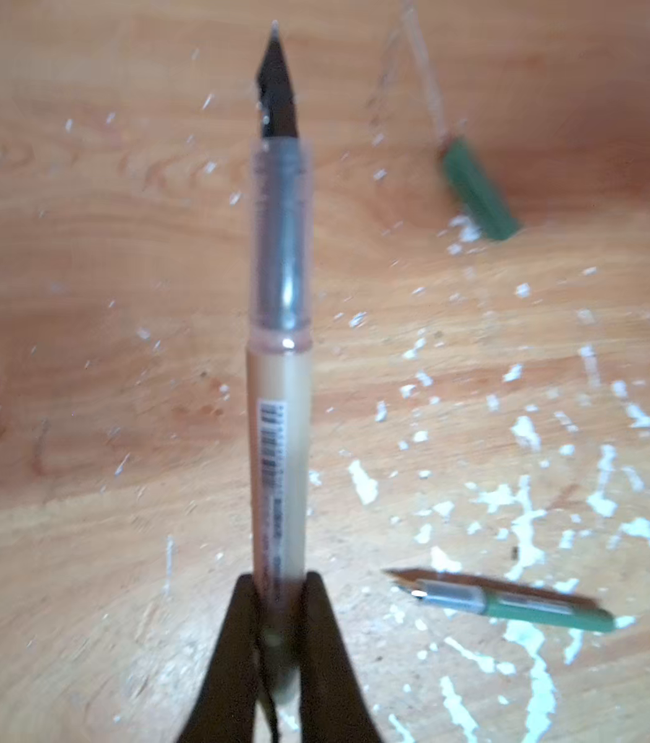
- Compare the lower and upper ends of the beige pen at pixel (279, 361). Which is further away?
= Lower.
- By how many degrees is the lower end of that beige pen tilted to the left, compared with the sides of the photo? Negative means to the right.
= 1
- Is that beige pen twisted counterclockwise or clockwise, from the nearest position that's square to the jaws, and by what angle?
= CW by 1°.
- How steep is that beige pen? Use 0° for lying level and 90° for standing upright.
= 22°.
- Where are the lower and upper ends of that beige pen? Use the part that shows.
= (276, 702) and (282, 24)
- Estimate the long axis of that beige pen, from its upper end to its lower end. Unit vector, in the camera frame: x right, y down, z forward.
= (-0.04, 0.95, 0.30)
